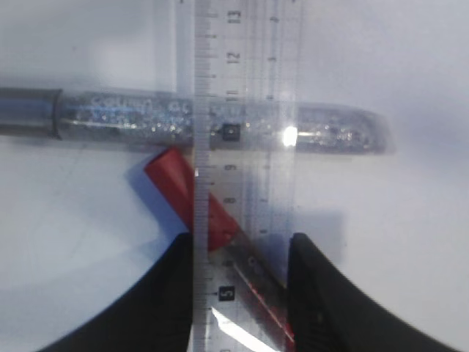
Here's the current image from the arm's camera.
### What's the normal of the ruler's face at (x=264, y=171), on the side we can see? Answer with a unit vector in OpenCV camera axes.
[0.22, 0.17, -0.96]

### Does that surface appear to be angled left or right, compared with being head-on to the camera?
Right.

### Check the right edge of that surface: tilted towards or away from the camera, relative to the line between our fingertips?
Away.

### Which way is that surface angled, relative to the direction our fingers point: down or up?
Up.

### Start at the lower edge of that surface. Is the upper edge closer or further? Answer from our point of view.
Closer.

